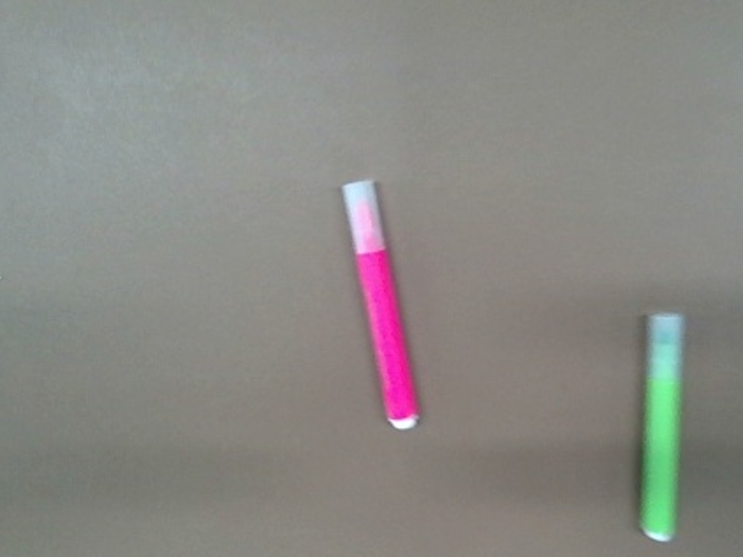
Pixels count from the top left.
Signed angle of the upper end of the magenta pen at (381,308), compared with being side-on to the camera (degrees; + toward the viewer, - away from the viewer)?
7
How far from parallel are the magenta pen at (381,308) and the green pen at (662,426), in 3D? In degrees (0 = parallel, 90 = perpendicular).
8 deg
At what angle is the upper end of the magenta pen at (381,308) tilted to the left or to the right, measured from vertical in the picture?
Left by 11 deg
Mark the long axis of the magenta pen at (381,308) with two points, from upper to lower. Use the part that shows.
(356,181) and (406,429)
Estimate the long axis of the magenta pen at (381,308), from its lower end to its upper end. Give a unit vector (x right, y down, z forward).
(-0.19, -0.98, -0.08)
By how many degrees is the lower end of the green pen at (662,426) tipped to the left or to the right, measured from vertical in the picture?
Left by 3 deg
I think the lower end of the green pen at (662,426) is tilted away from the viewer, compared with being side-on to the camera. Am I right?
Yes
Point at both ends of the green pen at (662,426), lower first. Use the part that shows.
(656,540) and (667,314)
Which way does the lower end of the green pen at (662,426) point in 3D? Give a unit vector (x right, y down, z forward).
(0.06, 0.99, 0.11)
